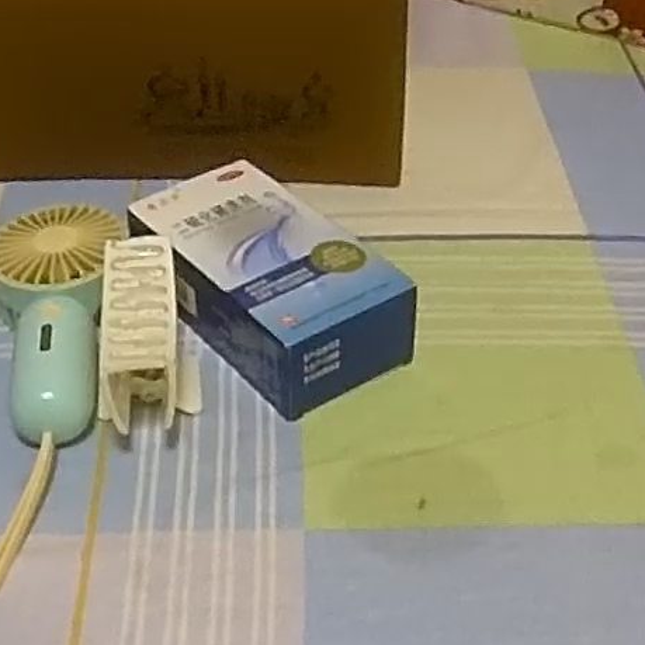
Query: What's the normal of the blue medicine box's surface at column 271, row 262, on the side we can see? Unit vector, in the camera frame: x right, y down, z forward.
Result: [0.00, -0.76, -0.64]
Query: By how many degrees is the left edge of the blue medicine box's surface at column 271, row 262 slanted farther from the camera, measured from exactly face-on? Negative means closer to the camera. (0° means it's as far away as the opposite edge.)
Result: 3
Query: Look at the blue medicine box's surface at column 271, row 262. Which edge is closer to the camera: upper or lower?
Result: Lower
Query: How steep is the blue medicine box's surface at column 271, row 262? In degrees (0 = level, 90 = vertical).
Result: 1°
